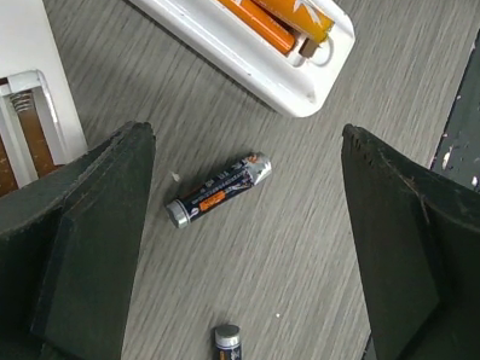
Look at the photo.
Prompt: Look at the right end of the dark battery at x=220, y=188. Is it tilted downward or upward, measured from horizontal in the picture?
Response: up

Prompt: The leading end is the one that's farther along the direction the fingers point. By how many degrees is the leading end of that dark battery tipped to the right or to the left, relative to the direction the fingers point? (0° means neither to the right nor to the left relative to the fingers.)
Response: 52 degrees right

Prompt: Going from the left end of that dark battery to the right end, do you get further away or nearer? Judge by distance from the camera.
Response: further away

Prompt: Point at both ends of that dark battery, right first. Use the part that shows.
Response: x=269, y=160 and x=170, y=218

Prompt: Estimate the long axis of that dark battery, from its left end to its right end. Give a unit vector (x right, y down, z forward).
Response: x=0.79, y=-0.47, z=0.40

